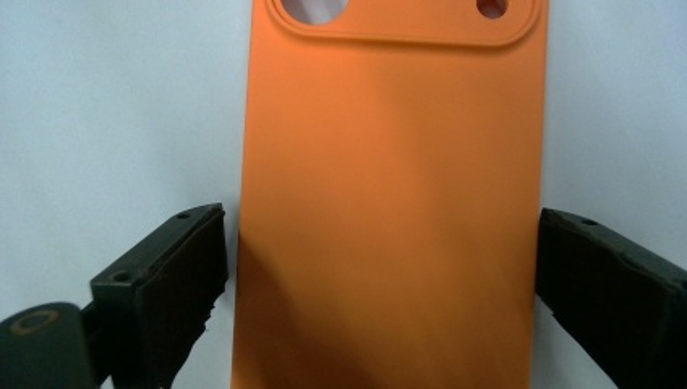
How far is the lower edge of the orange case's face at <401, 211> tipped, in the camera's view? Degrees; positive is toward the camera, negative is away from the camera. -5
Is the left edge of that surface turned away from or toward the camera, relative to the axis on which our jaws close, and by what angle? Away from the camera by 1°.
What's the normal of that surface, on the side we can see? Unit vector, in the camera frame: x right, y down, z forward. [-0.02, 0.04, -1.00]
